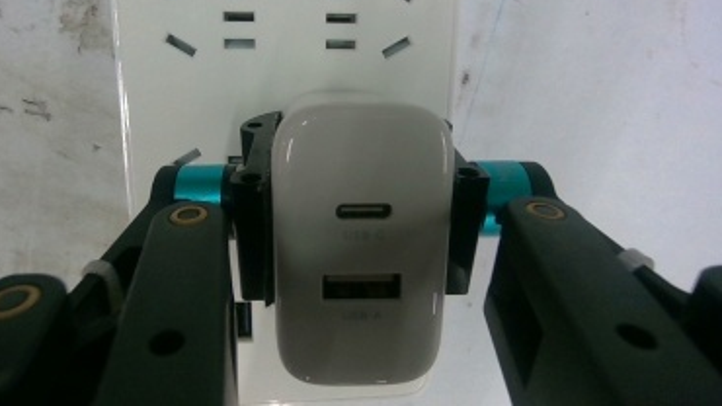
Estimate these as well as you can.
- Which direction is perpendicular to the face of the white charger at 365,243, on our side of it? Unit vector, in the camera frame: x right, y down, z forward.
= x=0.16, y=0.25, z=-0.96
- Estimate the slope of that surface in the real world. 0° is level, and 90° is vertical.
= 3°
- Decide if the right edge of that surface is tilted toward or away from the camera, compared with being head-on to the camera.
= away
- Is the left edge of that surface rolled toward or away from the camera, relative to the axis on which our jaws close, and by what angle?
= 2° toward
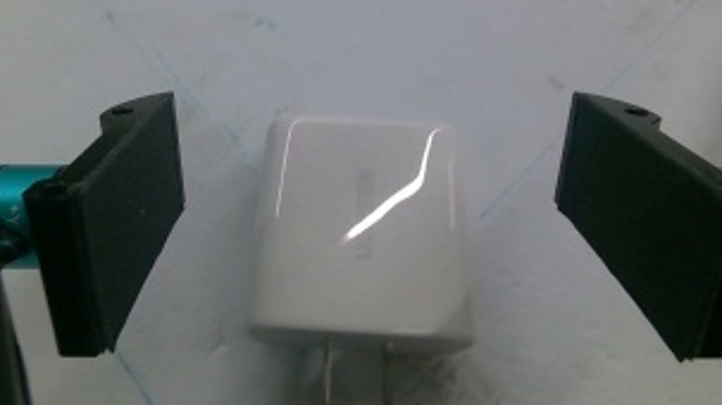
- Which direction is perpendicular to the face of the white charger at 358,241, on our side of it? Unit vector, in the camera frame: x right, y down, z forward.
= x=0.09, y=-0.39, z=-0.92
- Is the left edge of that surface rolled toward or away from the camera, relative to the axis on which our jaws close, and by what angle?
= 2° toward
